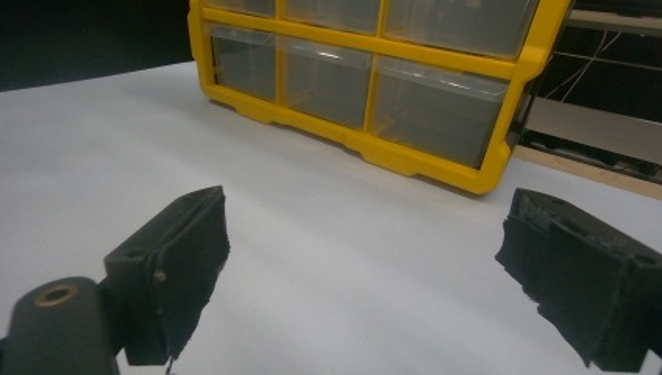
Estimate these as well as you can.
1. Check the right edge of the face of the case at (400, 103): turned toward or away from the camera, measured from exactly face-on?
Toward.
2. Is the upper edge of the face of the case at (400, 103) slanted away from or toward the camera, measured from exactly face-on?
Toward.
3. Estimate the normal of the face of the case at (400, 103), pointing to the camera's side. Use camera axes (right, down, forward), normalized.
(-0.57, 0.39, -0.72)
